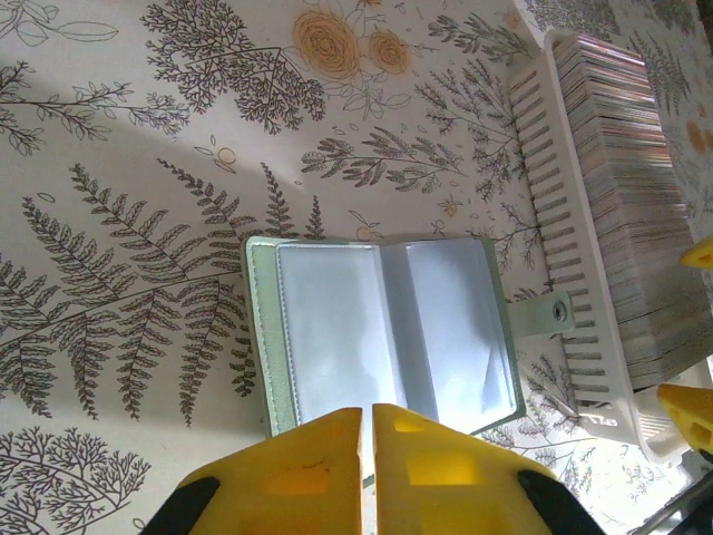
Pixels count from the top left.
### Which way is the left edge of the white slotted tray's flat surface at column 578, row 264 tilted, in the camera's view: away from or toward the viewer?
away

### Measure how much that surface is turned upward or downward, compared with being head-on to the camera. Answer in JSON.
{"direction": "down", "degrees": 8}

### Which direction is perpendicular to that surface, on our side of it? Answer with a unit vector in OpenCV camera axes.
x=-0.95, y=0.10, z=-0.29

